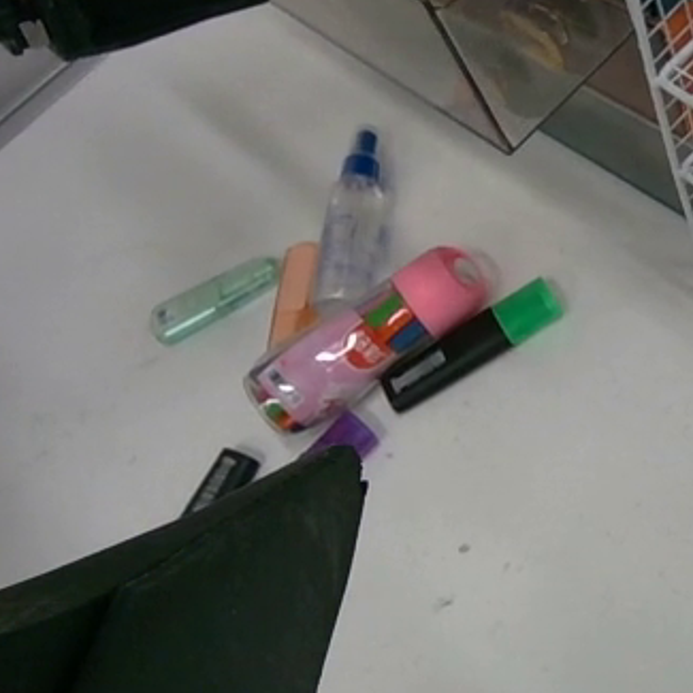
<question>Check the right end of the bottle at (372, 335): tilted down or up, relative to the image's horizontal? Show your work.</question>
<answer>Ends: right (476, 263); left (260, 412)
Result: up</answer>
